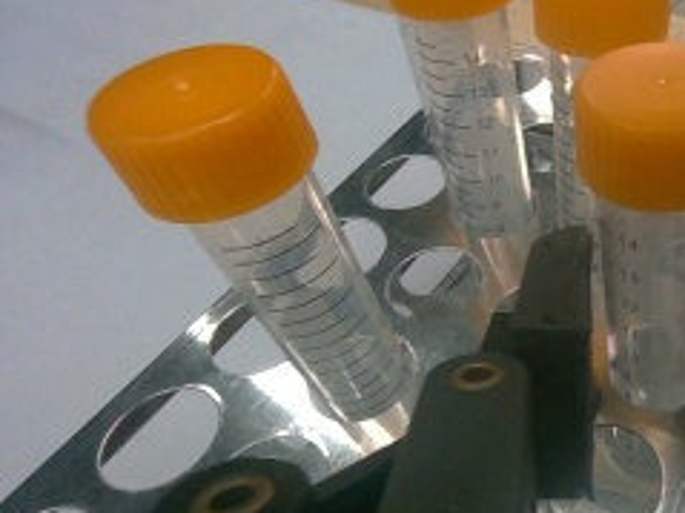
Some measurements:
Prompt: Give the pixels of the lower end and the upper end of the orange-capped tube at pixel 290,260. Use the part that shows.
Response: 404,431 and 154,58

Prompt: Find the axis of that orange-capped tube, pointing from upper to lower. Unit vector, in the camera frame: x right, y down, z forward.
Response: (0.34, 0.66, 0.67)

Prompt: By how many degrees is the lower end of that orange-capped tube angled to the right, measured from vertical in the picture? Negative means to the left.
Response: 34

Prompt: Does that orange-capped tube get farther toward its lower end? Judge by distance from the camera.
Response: Yep.

